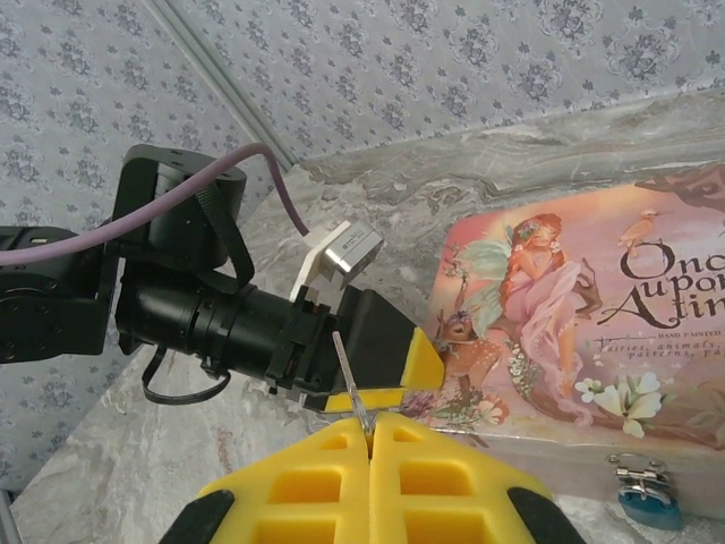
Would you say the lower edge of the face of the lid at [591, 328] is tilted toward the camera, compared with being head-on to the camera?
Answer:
Yep
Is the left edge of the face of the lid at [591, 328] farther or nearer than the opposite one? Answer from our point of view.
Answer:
Farther
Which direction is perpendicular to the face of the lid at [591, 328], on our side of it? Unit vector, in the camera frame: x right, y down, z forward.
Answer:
(-0.51, -0.64, -0.58)
